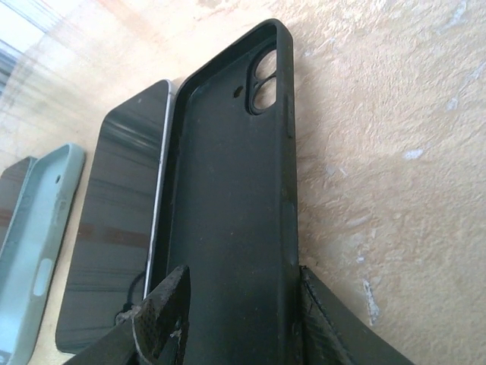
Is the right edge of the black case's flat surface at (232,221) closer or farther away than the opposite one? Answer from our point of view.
closer

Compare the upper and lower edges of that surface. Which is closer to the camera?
the lower edge

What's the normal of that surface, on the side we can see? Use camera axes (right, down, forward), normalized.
x=-0.62, y=-0.31, z=-0.72

